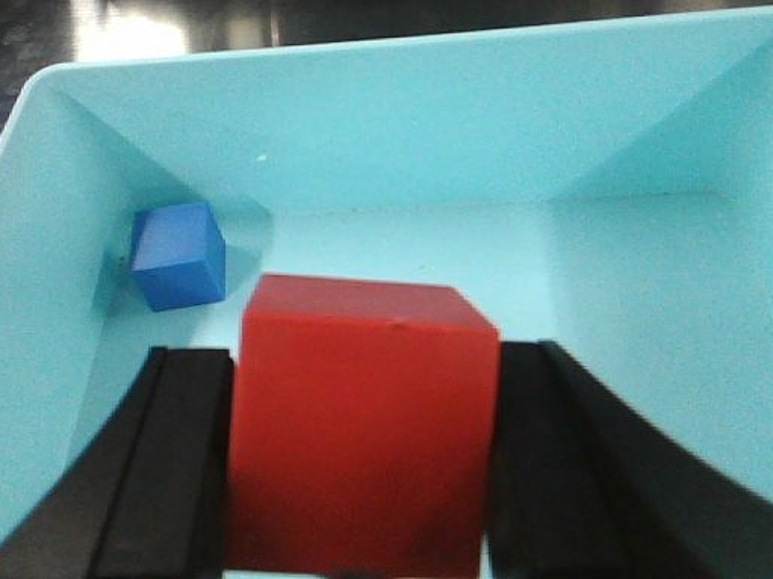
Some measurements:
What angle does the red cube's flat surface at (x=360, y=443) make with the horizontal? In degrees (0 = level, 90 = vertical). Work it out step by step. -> Normal (right, down, forward): x=0.09, y=0.34, z=-0.94
Up: x=-0.07, y=-0.53, z=-0.84
Result: 53 degrees
